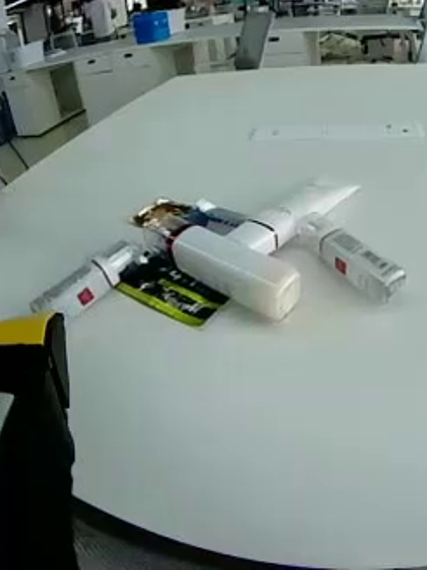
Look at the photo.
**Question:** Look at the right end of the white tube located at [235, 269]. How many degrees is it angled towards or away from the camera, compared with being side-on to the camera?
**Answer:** towards by 33 deg

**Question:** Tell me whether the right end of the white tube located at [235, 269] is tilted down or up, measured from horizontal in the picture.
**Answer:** down

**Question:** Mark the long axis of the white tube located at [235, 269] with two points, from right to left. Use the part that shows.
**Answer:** [299, 298] and [173, 238]

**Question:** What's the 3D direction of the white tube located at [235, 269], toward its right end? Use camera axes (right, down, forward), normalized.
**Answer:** x=0.73, y=0.40, z=-0.56

